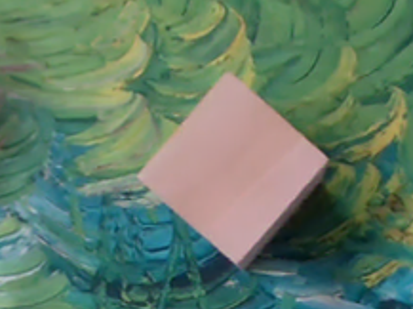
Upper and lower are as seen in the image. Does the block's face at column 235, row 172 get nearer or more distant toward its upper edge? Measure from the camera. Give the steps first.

Normal (right, down, forward): x=-0.06, y=-0.18, z=-0.98
Result: more distant

